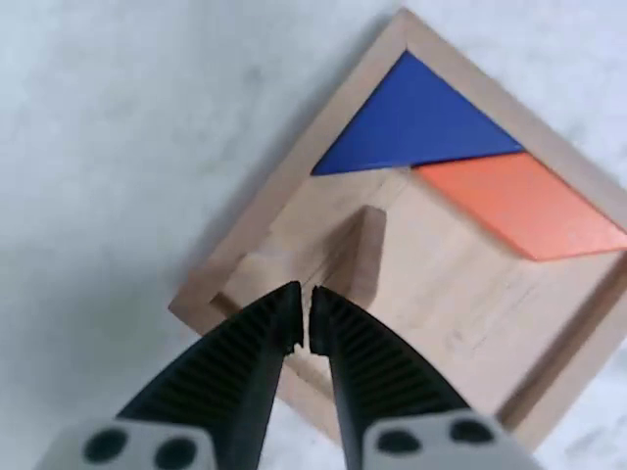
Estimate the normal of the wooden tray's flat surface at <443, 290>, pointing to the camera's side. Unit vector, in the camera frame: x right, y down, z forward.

(0.05, 0.05, -1.00)

